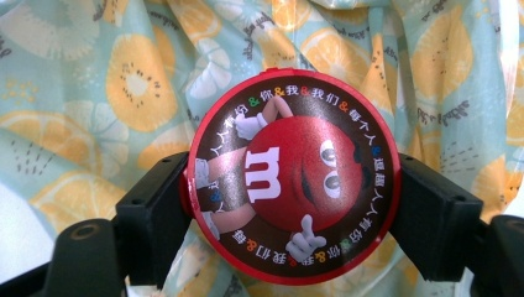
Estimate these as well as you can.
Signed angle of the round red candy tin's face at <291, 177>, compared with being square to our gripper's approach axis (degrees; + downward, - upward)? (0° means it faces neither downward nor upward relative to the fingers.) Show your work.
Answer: Normal (right, down, forward): [0.01, -0.02, -1.00]
Fingers: [-0.01, -0.31, 0.95]
Result: -19
